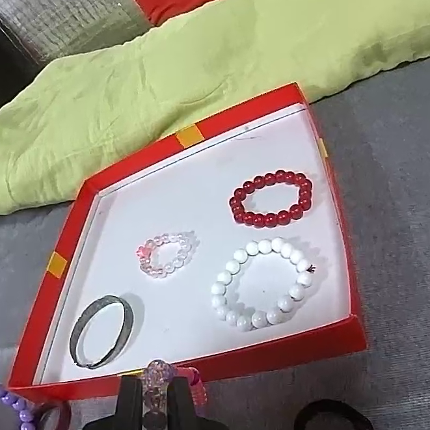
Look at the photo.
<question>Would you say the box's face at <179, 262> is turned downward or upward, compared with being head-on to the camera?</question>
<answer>Upward</answer>
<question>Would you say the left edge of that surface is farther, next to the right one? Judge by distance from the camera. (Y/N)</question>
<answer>Y</answer>
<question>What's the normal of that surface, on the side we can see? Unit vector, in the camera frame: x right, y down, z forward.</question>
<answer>x=-0.48, y=-0.67, z=-0.57</answer>
